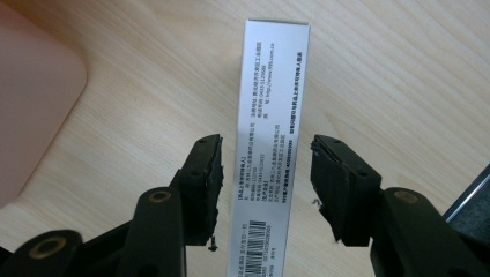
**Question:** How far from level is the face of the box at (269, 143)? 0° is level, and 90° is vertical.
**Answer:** 1°

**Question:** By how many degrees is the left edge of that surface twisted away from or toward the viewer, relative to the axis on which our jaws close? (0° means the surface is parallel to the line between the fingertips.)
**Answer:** toward by 1°

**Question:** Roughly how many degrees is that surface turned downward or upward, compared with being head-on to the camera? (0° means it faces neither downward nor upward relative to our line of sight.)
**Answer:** down by 10°

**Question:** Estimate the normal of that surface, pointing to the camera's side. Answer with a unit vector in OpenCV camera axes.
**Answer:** [0.03, 0.15, -0.99]

